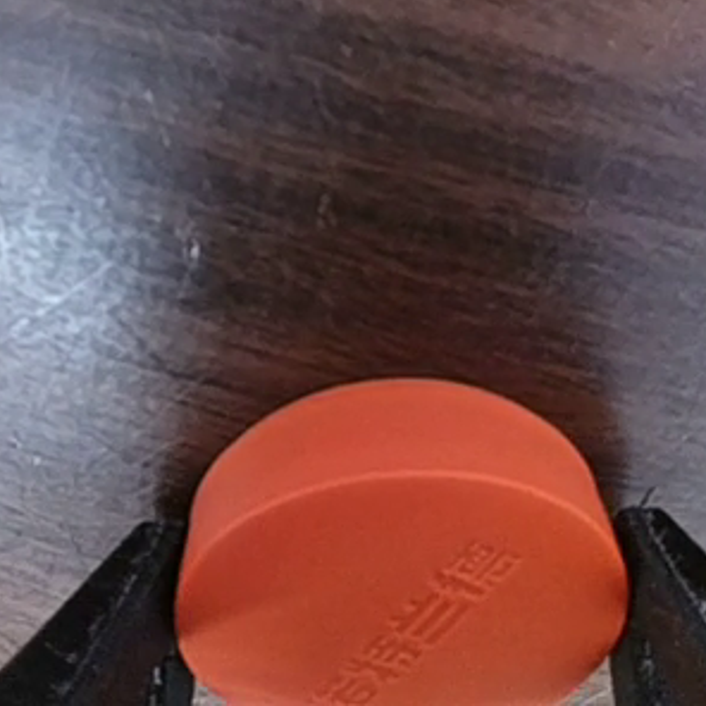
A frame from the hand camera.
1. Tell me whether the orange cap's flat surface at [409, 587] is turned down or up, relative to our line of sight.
down
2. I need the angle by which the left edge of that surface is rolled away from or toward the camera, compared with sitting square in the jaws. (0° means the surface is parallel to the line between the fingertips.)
4° toward the camera
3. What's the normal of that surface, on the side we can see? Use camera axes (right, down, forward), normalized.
(0.02, 0.46, -0.89)
